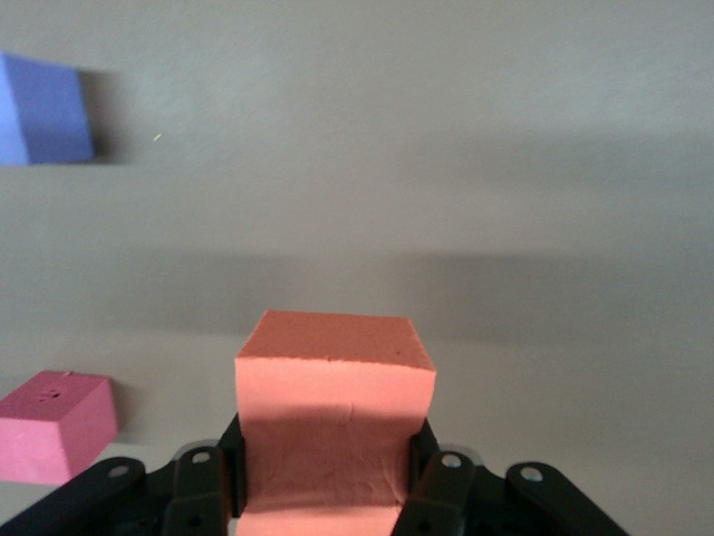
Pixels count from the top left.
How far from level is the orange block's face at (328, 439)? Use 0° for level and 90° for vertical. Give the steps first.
Normal (right, down, forward): x=0.04, y=0.23, z=-0.97
Up: x=-0.07, y=0.31, z=-0.95
Result: 8 deg
